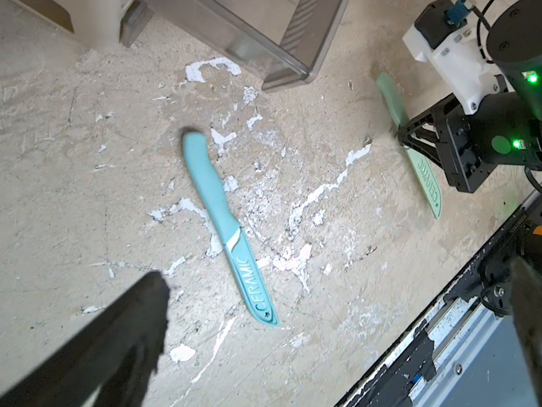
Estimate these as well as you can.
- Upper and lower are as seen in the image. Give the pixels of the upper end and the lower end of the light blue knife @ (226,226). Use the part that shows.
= (186,130) and (271,330)
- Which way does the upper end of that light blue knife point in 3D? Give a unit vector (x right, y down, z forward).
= [-0.39, -0.86, -0.33]
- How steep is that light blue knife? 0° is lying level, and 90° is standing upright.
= 3°
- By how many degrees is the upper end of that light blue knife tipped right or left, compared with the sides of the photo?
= Left by 23°
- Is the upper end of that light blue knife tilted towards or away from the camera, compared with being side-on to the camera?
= Towards the camera
